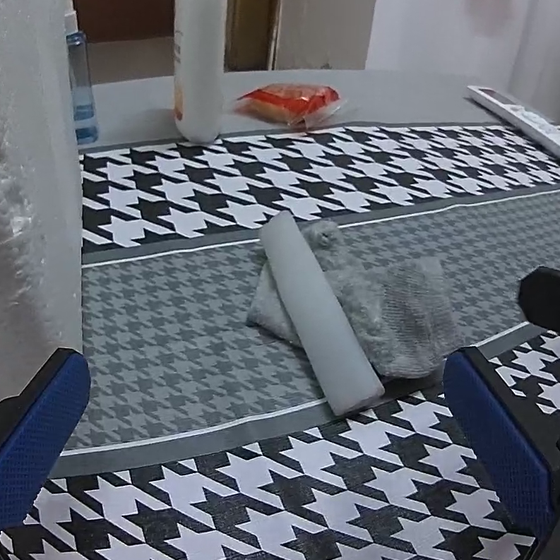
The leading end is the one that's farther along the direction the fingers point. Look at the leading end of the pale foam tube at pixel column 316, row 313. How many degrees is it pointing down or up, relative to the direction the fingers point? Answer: 29° up.
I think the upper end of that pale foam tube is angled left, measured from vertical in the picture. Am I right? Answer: Yes.
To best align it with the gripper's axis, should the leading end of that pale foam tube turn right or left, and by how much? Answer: Turn it 19° right.
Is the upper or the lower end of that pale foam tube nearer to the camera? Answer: Lower.
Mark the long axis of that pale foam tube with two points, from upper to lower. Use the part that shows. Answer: column 272, row 217 and column 359, row 409
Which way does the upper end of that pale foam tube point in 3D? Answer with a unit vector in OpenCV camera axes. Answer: [-0.31, -0.75, 0.59]
